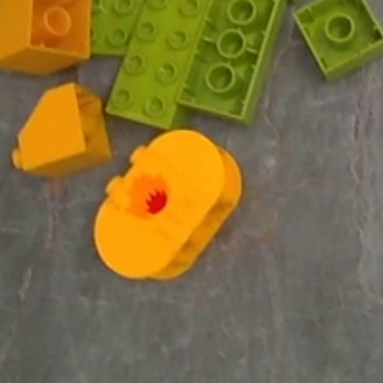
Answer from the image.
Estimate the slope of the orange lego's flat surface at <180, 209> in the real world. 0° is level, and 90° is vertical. 1°
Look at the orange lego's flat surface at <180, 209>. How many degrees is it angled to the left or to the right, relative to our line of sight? 17° left
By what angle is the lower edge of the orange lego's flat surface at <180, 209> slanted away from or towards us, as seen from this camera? 5° towards
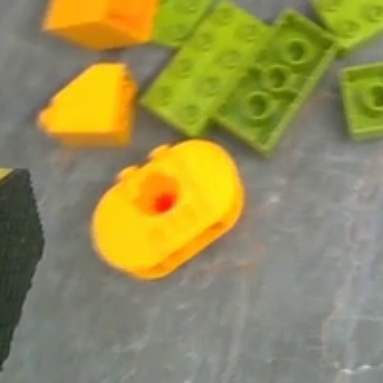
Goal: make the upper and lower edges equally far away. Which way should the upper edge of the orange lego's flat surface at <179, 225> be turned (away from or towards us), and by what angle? Turn it 9° towards us
